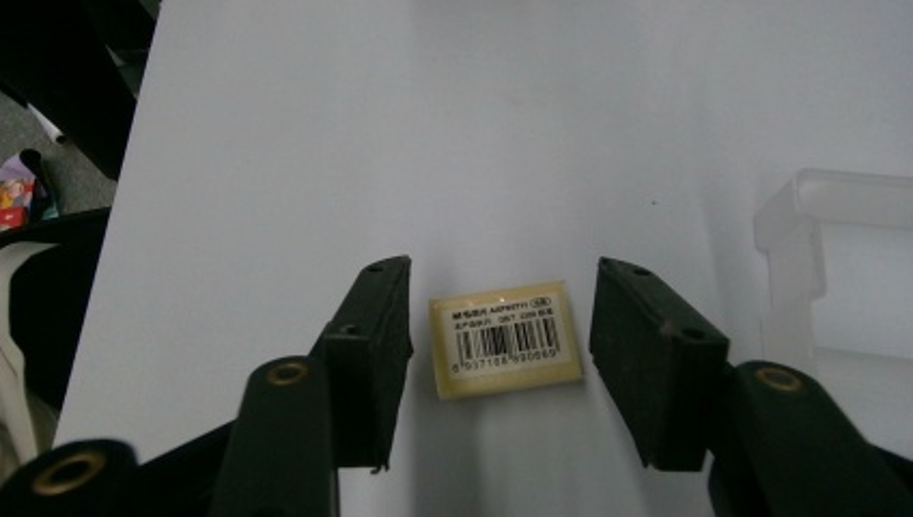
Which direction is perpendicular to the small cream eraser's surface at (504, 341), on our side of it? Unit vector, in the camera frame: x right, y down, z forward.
x=-0.07, y=-0.31, z=-0.95

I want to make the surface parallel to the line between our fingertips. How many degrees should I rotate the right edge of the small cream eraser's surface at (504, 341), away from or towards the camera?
turn it 5 degrees away from the camera

